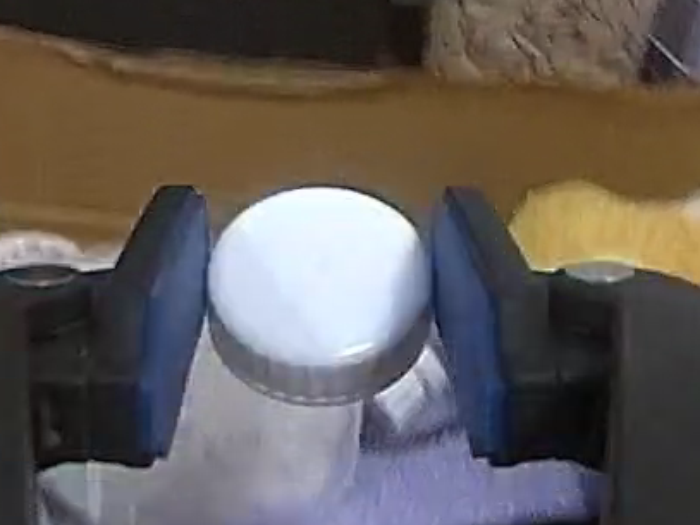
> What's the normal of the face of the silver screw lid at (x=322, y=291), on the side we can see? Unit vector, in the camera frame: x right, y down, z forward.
x=0.01, y=-0.51, z=-0.86
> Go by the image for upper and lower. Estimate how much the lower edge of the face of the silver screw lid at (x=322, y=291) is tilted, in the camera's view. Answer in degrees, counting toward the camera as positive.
30
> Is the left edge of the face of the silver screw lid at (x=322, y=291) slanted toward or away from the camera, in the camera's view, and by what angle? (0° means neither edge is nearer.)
Away by 1 degree.
